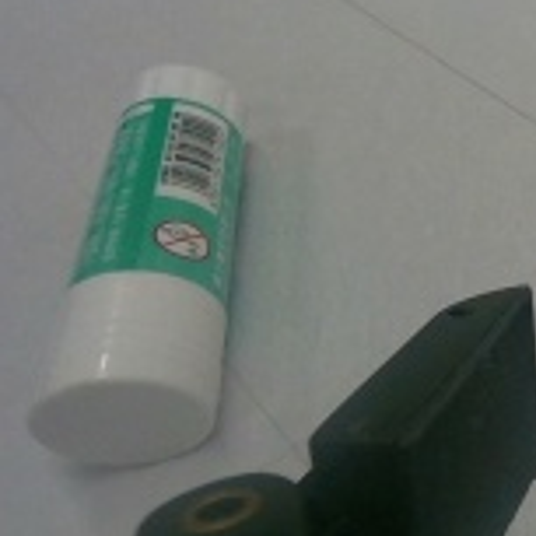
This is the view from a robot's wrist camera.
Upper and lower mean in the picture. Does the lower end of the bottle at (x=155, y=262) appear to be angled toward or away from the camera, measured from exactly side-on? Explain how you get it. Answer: Ends: lower (x=117, y=463); upper (x=191, y=67)
Axis, upper to lower (right, down, forward): [-0.04, 0.73, -0.69]
Result: Toward
